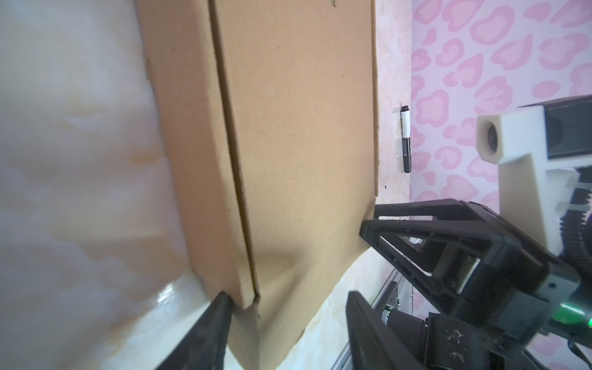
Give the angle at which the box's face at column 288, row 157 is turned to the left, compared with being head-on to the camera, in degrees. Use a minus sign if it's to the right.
-49
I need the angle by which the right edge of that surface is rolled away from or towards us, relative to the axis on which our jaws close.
48° away.
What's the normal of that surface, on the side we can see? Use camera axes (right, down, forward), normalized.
[0.78, 0.07, -0.63]
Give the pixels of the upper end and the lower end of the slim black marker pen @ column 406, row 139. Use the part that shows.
column 405, row 105 and column 407, row 172
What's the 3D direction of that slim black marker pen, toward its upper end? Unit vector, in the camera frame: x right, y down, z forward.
[-0.24, -0.90, -0.38]
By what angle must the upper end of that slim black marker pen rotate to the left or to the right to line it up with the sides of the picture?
Turn it 2° right.
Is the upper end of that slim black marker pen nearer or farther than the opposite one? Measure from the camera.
Nearer.
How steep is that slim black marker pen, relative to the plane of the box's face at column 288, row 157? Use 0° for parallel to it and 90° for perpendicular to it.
1°.
